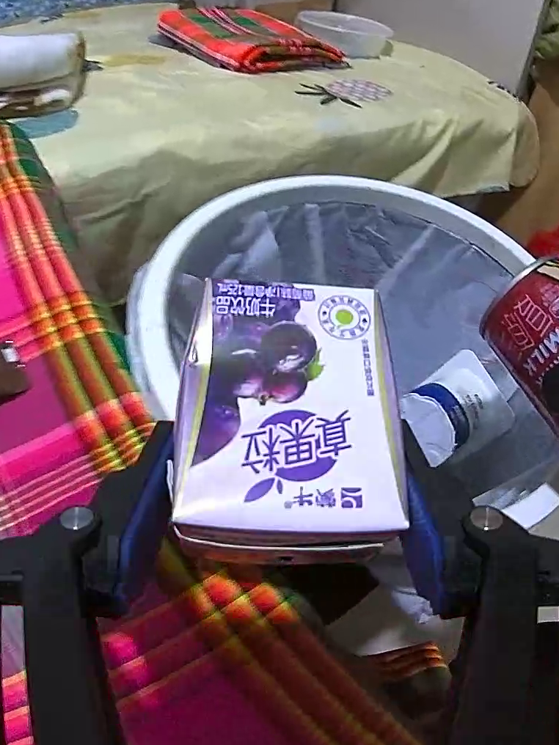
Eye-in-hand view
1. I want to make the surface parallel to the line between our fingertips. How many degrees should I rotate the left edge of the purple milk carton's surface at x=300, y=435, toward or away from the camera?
Turn it away from the camera by 4 deg.
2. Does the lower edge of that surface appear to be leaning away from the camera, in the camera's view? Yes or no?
No.
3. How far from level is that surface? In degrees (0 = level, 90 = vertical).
5 deg.
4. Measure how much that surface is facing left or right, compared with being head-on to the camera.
Right by 7 deg.
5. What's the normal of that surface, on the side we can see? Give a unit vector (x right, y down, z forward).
[0.08, -0.54, -0.84]
